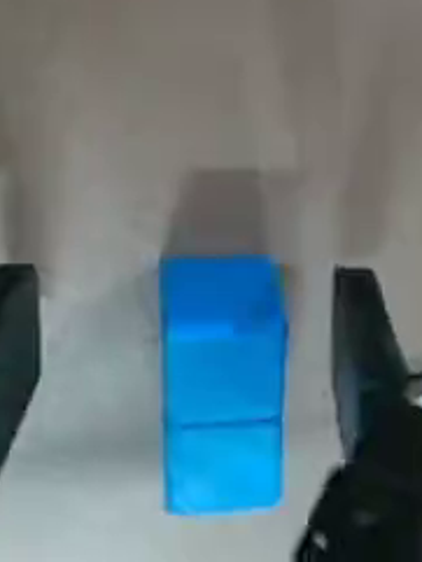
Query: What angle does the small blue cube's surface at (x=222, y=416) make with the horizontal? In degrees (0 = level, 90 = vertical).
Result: 2°
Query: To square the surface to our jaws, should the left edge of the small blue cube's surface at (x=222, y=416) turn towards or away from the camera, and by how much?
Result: turn it away from the camera by 4°
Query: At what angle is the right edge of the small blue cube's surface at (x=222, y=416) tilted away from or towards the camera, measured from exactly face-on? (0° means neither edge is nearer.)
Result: away from the camera by 3°
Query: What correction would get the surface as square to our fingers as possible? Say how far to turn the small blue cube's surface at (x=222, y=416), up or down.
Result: turn it up by 9°
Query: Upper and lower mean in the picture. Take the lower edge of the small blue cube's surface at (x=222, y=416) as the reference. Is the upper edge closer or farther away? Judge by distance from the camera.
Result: closer
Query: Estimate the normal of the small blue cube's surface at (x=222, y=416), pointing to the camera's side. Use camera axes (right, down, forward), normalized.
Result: (0.03, 0.54, -0.84)
